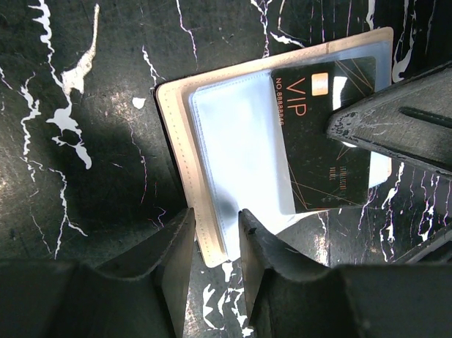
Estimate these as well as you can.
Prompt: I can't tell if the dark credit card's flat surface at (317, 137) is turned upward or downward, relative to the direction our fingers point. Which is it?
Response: upward

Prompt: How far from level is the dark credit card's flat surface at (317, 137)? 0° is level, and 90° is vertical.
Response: 33°

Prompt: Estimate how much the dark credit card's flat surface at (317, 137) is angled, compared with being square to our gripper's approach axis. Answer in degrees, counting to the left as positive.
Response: 6

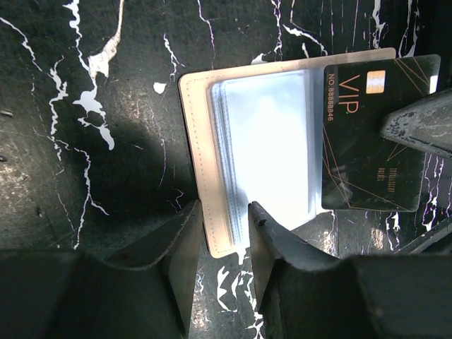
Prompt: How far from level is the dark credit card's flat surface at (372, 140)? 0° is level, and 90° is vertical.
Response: 41°

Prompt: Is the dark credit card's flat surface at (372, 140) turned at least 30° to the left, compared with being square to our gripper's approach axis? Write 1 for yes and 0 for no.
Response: 0

